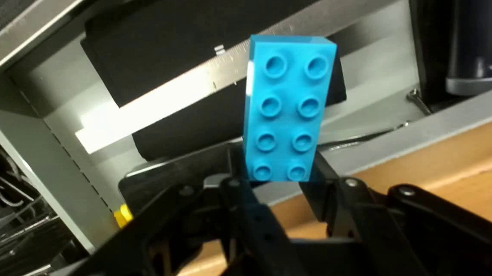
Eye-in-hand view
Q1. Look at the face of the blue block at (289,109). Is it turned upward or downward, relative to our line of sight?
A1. down

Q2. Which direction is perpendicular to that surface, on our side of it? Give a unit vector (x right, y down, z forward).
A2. [0.06, 0.41, -0.91]

